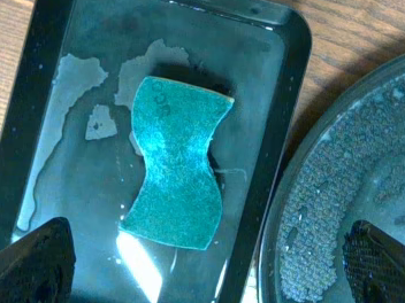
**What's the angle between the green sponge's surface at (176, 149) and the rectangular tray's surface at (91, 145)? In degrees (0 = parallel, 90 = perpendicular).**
6 degrees

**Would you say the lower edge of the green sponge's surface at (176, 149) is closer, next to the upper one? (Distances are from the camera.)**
no

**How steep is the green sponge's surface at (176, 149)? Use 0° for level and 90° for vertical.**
7 degrees

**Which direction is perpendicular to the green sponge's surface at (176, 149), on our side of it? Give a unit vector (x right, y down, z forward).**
[0.04, 0.21, -0.98]

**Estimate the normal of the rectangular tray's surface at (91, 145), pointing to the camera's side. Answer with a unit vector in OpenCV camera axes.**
[0.00, 0.12, -0.99]

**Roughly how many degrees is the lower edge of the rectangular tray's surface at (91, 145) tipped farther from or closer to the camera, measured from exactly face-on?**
farther by 6 degrees

